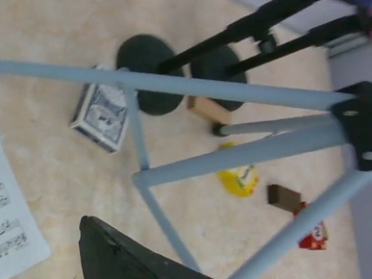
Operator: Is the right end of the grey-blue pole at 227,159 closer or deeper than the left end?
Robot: closer
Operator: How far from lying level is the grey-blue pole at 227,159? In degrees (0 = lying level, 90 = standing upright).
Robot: 90 degrees
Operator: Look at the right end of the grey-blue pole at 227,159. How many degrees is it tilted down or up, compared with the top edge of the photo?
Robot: 13 degrees up
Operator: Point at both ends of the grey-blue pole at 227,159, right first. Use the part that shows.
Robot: 342,132 and 135,181
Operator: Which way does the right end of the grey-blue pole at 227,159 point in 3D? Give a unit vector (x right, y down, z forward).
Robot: (0.77, -0.25, -0.59)
